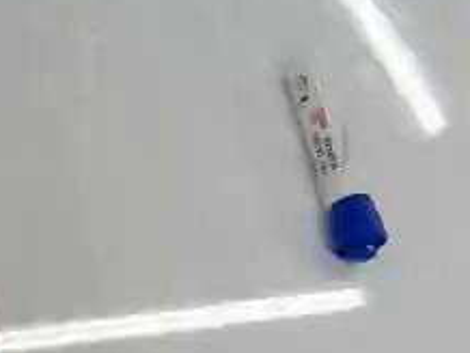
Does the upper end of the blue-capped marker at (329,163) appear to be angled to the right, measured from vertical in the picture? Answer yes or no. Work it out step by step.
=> Ends: upper (291,63); lower (364,261)
Result: no
